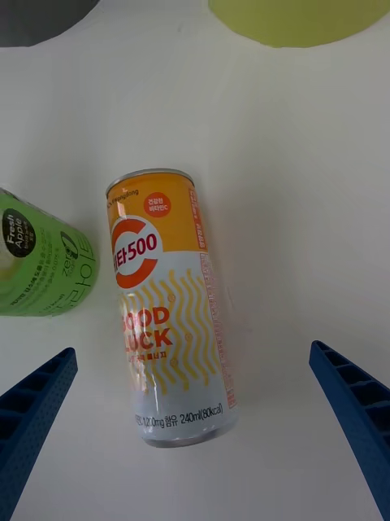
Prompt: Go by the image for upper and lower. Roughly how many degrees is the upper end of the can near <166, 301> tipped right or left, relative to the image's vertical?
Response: left by 9 deg

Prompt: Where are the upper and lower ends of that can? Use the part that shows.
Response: <144, 170> and <190, 444>

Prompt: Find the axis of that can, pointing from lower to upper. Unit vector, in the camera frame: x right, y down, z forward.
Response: x=-0.18, y=-0.96, z=0.21

